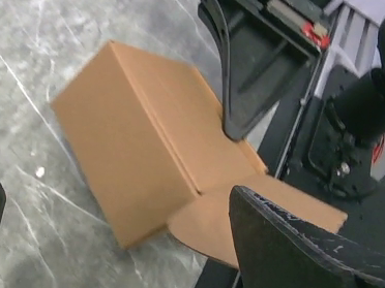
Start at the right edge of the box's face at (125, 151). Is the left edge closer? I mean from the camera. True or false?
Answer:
false
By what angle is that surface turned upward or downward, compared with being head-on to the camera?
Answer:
downward by 6°
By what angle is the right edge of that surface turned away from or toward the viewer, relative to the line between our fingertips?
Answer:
toward the viewer by 39°
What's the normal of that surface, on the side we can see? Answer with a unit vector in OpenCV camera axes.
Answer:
[-0.51, 0.06, -0.86]
